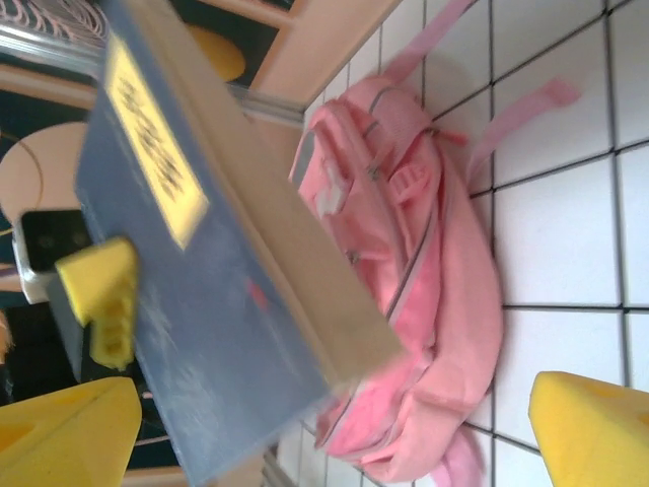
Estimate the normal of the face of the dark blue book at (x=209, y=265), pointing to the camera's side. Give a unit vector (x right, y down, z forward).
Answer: [-0.70, 0.13, -0.70]
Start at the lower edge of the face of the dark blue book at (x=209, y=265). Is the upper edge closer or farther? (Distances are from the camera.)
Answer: closer
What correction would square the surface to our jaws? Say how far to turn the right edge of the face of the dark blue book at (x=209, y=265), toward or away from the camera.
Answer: turn it 44 degrees away from the camera
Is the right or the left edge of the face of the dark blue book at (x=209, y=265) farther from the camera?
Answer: the left edge
